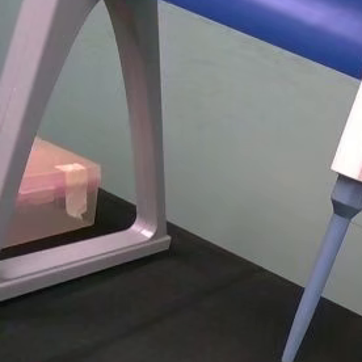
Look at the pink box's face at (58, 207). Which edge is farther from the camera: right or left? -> The right edge.
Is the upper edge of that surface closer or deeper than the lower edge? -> Closer.
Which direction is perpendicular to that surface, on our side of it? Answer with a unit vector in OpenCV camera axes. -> (0.75, 0.40, -0.53)
